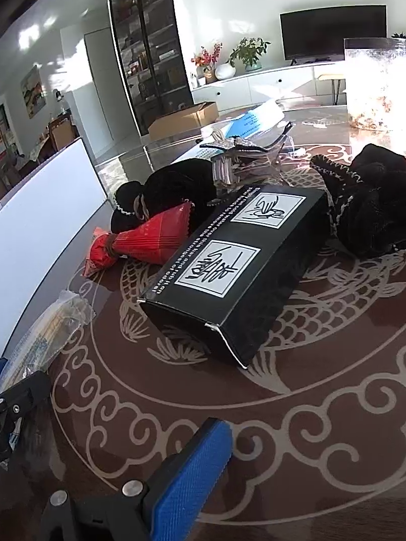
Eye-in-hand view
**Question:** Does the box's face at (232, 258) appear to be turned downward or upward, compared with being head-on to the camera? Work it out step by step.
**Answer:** Normal (right, down, forward): (-0.37, -0.71, -0.60)
Result: Upward.

